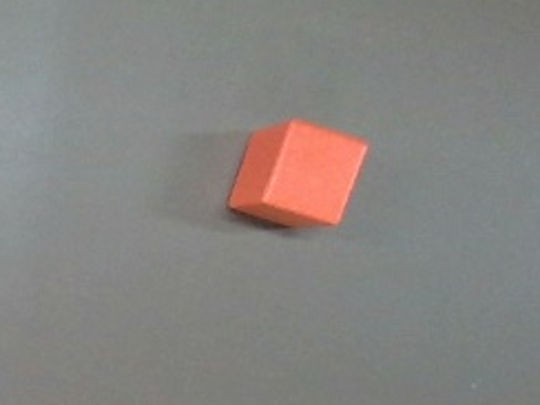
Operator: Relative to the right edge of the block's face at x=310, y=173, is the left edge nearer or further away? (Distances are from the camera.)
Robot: nearer
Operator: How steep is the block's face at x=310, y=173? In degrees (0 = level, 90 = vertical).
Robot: 1°
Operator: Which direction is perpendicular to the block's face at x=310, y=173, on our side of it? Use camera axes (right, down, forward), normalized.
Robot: (0.44, 0.00, -0.90)
